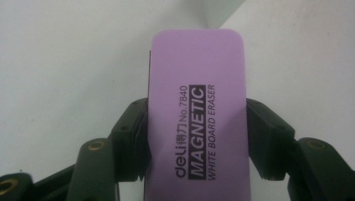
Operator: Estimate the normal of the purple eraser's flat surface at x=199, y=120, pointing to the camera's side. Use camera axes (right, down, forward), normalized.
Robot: [-0.02, -0.14, -0.99]
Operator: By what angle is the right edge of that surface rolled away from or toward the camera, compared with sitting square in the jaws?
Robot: toward by 1 degree
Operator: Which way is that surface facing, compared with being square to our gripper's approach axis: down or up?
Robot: up
